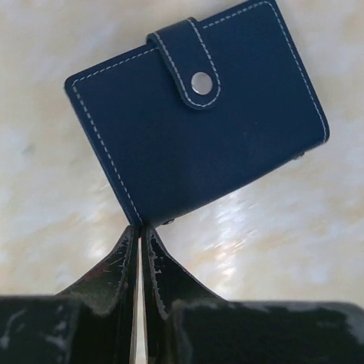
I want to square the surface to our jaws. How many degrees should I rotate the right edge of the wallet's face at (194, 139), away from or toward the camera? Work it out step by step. Normal (right, down, forward): (0.28, 0.04, -0.96)
Line between the fingertips: (0.99, 0.01, 0.11)
Result: Turn it toward the camera by 10 degrees
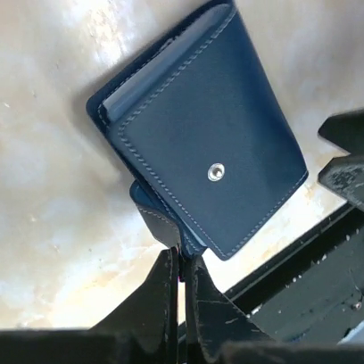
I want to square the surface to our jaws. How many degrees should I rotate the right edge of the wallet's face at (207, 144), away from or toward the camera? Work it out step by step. Normal (right, down, forward): (0.52, 0.32, -0.79)
Line between the fingertips: (1.00, 0.00, 0.00)
Result: Turn it toward the camera by 31 degrees
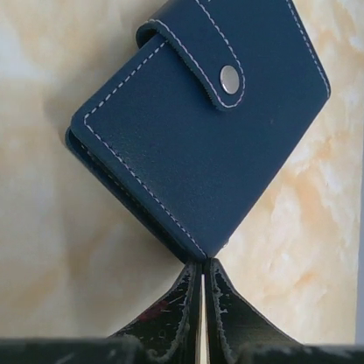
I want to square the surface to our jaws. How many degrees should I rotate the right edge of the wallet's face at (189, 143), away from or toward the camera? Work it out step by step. Normal (right, down, forward): (0.51, 0.04, -0.86)
Line between the fingertips: (1.00, 0.00, -0.07)
Result: Turn it toward the camera by 35 degrees
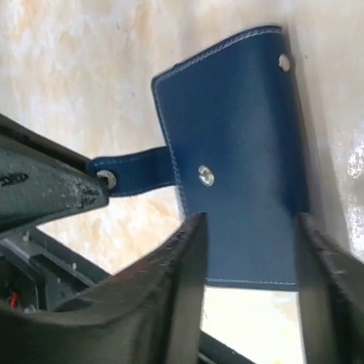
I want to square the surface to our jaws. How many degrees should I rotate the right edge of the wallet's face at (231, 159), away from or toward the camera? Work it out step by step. Normal (right, down, forward): (-0.76, 0.18, -0.63)
Line between the fingertips: (0.98, 0.01, -0.18)
Result: Turn it away from the camera by 40 degrees
